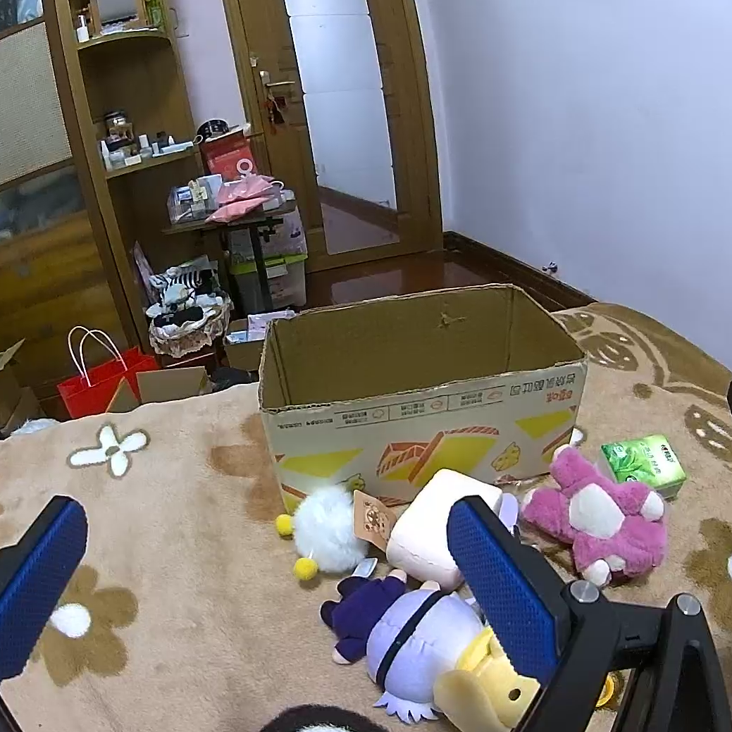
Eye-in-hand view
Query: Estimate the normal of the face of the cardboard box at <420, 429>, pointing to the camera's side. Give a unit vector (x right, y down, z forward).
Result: [0.16, 0.54, -0.83]
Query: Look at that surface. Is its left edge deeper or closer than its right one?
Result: Closer.
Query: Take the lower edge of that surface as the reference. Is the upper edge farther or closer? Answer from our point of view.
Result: Closer.
